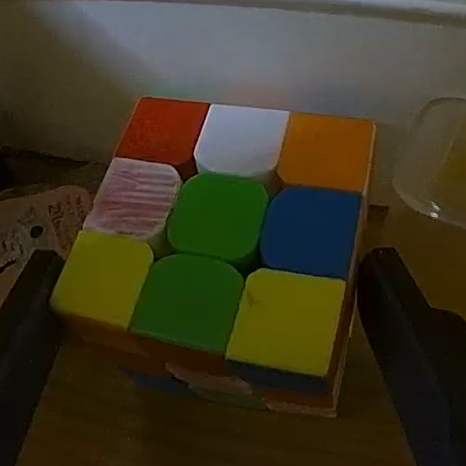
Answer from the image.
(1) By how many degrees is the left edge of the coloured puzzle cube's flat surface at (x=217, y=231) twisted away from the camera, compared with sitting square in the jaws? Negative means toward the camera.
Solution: 10
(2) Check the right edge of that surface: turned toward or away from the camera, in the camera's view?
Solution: Toward
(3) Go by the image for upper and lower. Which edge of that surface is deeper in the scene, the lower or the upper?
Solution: Upper
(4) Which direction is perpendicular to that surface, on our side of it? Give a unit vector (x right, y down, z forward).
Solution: x=-0.15, y=-0.47, z=-0.87
